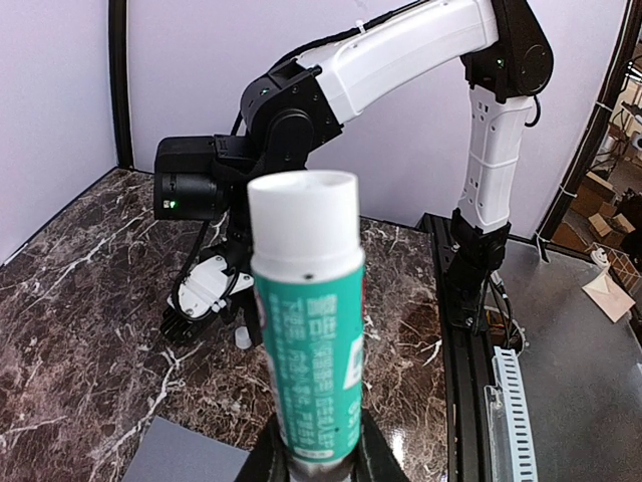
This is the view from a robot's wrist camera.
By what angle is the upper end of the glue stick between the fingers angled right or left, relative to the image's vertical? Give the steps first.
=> Ends: upper (296,171); lower (327,479)
Result: Left by 6 degrees.
